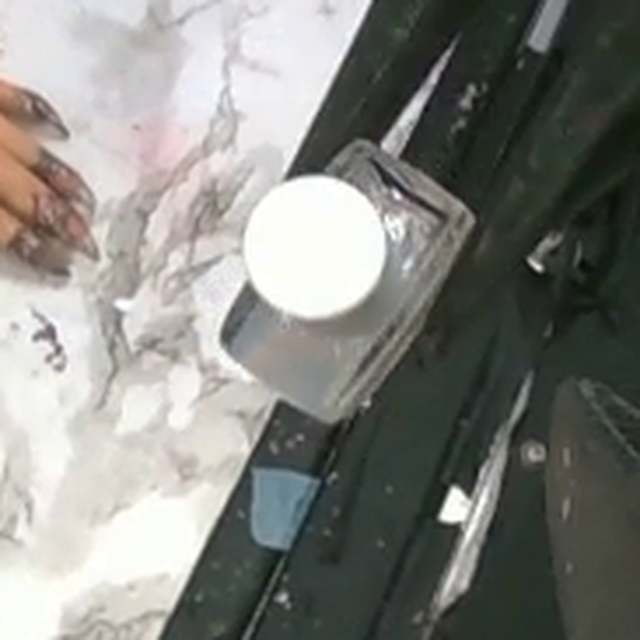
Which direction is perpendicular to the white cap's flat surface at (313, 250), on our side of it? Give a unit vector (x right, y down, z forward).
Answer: (-0.01, -0.04, -1.00)
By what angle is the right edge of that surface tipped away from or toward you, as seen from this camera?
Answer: 1° toward
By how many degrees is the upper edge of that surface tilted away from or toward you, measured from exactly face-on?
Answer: 5° away
